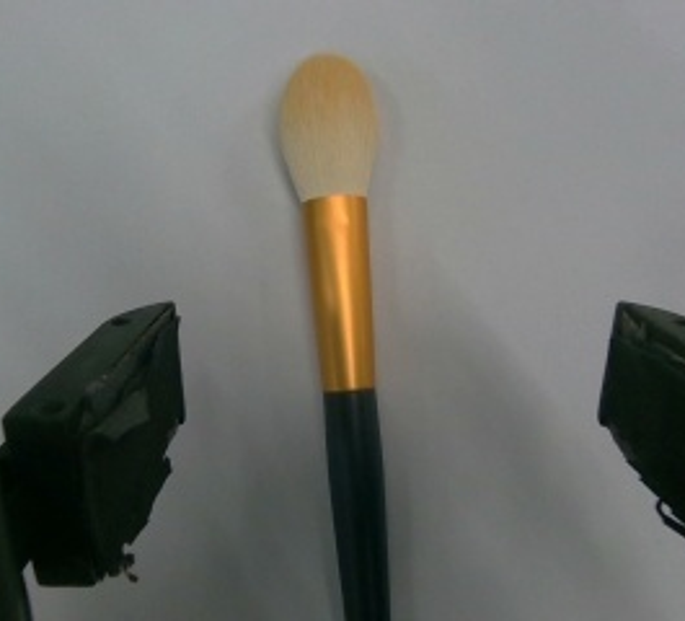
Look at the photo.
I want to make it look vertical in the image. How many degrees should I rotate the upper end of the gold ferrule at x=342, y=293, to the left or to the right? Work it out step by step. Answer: Ends: upper x=332, y=195; lower x=351, y=390
Result: turn it 5 deg to the right
